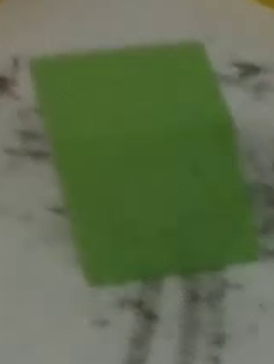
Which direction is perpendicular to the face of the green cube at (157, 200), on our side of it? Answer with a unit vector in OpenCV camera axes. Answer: (0.09, 0.46, -0.88)
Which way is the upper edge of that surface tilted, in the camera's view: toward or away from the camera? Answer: Toward
